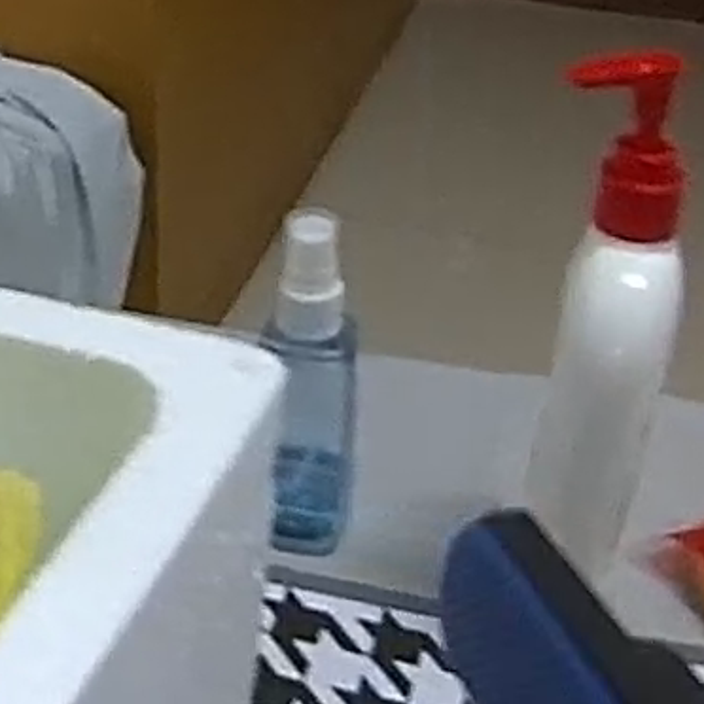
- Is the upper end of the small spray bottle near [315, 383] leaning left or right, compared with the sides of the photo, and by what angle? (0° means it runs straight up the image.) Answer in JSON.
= {"direction": "left", "degrees": 1}
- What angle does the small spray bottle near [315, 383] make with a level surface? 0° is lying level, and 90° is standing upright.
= 84°
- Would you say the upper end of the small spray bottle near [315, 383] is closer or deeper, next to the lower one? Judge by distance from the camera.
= closer
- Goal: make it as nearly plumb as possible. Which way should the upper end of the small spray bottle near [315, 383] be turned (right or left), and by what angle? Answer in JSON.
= {"turn": "right", "degrees": 4}
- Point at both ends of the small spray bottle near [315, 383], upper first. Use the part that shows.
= [308, 210] and [316, 555]
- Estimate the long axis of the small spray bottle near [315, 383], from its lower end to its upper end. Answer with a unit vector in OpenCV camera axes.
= (-0.02, -0.88, -0.47)
